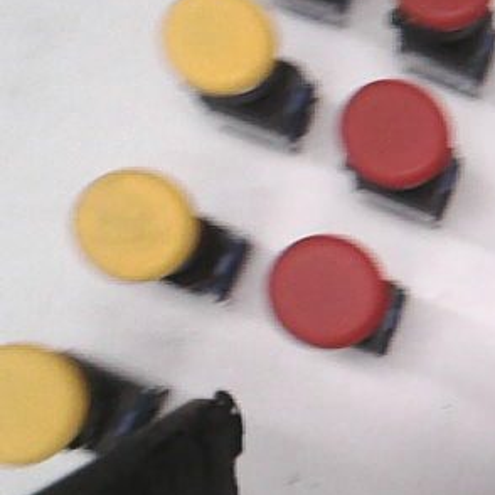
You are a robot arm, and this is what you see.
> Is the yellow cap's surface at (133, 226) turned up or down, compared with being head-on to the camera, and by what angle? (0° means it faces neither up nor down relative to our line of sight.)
11 degrees up.
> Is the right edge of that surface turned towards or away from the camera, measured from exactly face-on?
Towards.
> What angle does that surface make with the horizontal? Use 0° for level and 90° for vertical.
1 degree.
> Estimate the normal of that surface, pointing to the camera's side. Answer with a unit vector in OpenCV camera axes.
x=-0.24, y=-0.16, z=-0.96
